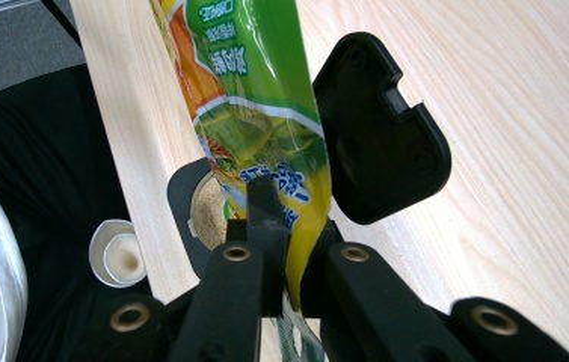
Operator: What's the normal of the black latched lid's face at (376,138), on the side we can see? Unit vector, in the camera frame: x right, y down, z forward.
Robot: (-0.86, 0.27, -0.43)
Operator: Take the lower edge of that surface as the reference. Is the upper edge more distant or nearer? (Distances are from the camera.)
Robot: Nearer.
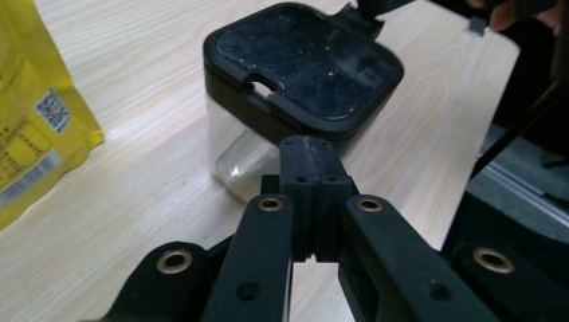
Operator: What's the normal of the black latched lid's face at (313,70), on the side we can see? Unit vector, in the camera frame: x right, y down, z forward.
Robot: (0.16, -0.56, -0.82)
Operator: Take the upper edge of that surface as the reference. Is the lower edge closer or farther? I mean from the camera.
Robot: Closer.
